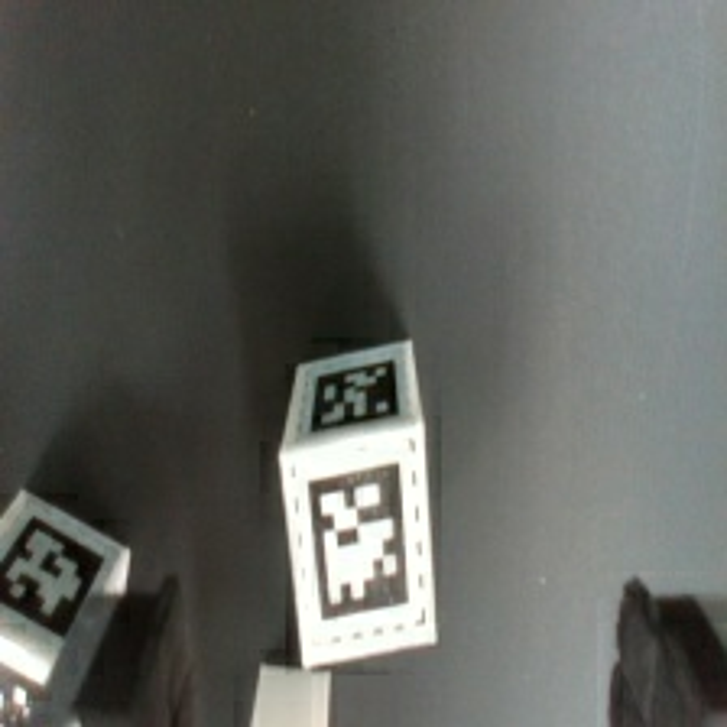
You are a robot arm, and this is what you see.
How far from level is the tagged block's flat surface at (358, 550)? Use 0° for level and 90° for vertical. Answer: 1 degree
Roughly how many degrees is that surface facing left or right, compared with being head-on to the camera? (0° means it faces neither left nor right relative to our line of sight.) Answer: left by 1 degree
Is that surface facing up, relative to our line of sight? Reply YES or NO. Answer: NO
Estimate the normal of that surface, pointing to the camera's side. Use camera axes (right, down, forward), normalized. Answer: x=0.00, y=0.32, z=-0.95
